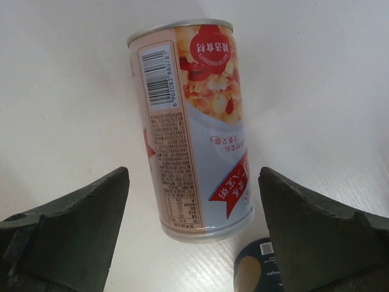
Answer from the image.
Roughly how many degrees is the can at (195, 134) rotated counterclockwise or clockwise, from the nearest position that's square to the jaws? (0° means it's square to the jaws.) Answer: 11° counterclockwise.
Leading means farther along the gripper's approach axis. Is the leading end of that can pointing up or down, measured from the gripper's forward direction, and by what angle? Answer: 52° up.
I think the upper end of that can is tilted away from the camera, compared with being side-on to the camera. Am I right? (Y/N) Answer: N
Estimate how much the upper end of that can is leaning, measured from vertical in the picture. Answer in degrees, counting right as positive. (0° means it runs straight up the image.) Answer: -9
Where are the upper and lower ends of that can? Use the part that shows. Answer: (178, 22) and (212, 241)
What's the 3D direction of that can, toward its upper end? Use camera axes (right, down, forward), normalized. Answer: [-0.15, -0.96, -0.22]
